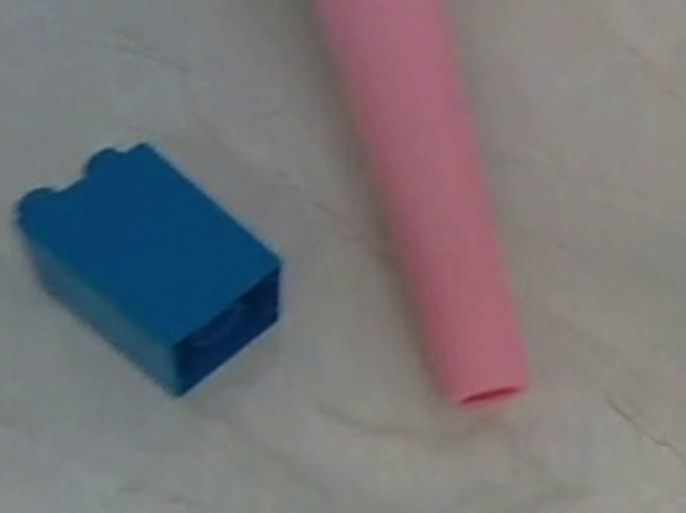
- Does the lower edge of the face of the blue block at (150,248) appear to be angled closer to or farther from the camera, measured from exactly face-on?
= Closer to the camera
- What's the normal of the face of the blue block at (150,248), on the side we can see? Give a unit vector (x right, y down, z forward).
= [0.06, -0.45, -0.89]
